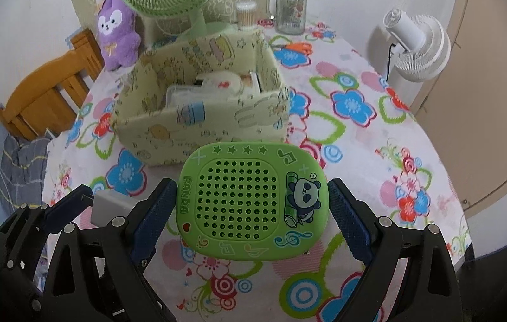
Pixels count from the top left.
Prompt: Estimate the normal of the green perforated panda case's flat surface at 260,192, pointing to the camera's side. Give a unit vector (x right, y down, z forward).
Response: x=-0.03, y=-0.31, z=-0.95

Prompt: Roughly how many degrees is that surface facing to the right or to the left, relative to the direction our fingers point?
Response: 3° left

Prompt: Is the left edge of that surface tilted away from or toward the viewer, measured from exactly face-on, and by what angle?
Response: 0°

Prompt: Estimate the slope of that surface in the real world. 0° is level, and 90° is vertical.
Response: 10°

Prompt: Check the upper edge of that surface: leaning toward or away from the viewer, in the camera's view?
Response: away

